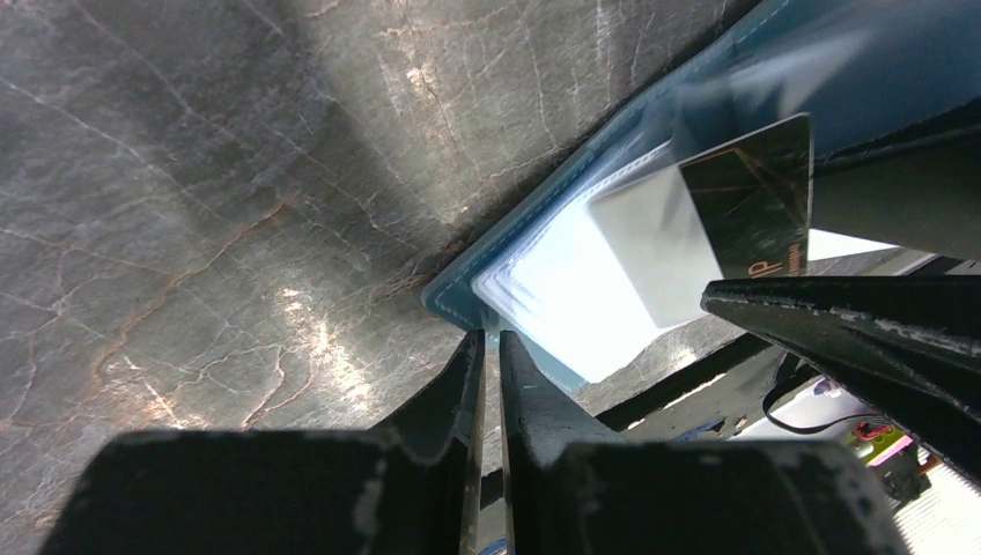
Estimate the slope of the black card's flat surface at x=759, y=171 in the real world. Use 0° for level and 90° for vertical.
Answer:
34°
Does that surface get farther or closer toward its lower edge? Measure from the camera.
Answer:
farther
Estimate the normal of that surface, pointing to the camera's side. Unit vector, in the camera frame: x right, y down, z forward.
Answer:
x=-0.15, y=0.75, z=-0.64
